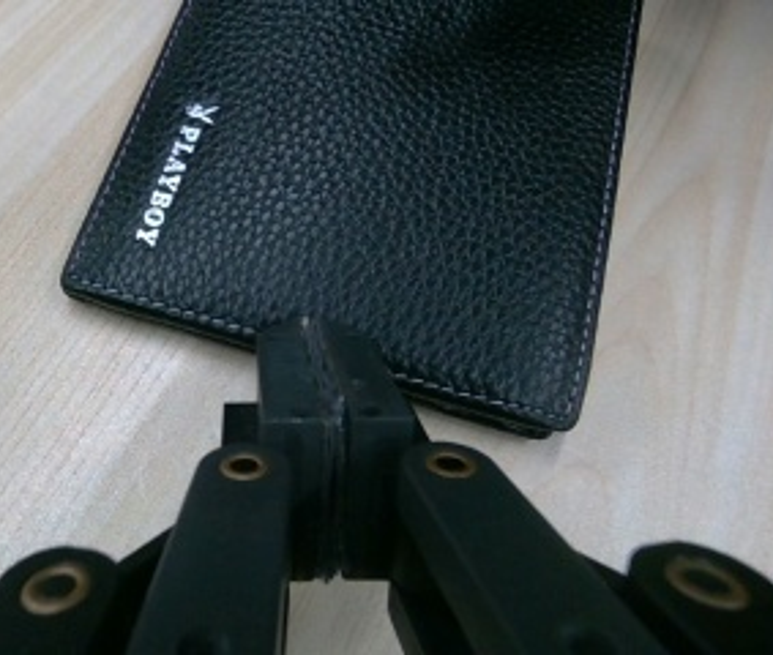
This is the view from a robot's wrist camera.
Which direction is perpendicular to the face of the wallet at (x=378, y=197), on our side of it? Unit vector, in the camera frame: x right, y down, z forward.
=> [0.19, -0.32, -0.93]
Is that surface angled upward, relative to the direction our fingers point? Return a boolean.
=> True
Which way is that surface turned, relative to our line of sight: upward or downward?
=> Up.
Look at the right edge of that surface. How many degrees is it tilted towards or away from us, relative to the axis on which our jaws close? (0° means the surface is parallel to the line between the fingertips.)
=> 0°.
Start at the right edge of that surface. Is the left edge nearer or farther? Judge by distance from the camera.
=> Nearer.
